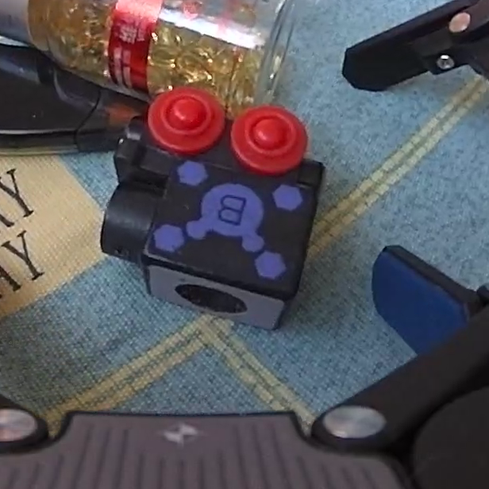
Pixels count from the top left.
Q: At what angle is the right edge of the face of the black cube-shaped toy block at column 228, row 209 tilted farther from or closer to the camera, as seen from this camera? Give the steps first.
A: Normal (right, down, forward): [0.07, -0.39, -0.92]
Result: farther from the camera by 3°
